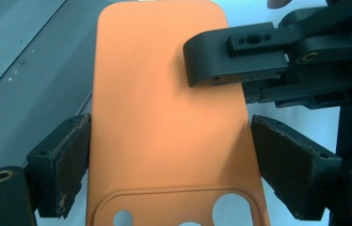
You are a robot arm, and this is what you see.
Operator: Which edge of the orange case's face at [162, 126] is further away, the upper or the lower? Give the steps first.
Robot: Normal (right, down, forward): [0.09, -0.31, -0.95]
Result: upper
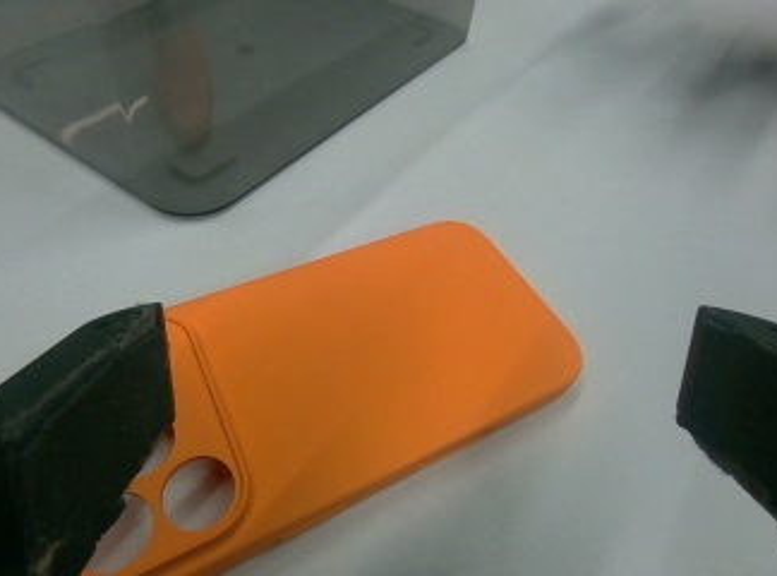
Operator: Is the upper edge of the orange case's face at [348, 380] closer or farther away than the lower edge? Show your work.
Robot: Normal (right, down, forward): [0.11, -0.63, -0.77]
Result: farther away
